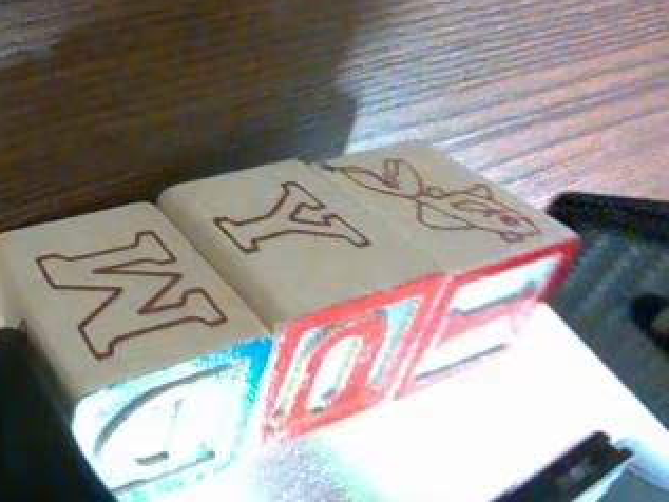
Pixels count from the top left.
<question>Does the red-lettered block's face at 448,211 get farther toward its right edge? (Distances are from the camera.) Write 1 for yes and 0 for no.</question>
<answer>1</answer>
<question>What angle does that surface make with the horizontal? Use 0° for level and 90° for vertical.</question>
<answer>89 degrees</answer>
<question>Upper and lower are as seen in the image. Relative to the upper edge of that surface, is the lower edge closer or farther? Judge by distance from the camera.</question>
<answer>Closer</answer>
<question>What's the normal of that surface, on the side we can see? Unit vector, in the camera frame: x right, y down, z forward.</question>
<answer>[0.30, -0.76, -0.58]</answer>
